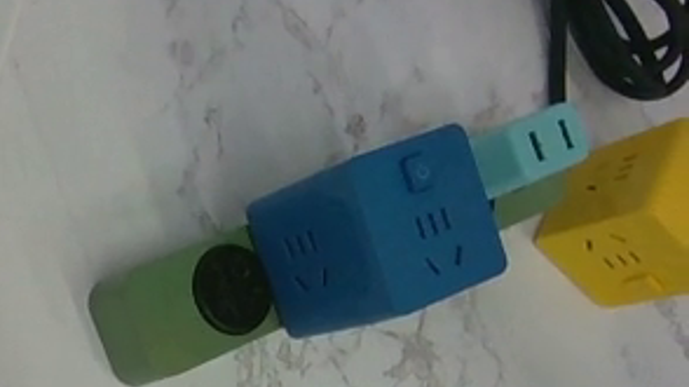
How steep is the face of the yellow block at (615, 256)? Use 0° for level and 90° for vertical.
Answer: 90°
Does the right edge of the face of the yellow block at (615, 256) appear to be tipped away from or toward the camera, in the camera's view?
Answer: toward
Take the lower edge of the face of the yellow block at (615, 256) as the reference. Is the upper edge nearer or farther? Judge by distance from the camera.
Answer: nearer
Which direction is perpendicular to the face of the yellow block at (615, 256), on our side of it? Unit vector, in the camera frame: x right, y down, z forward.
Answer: (-0.40, 0.69, -0.61)
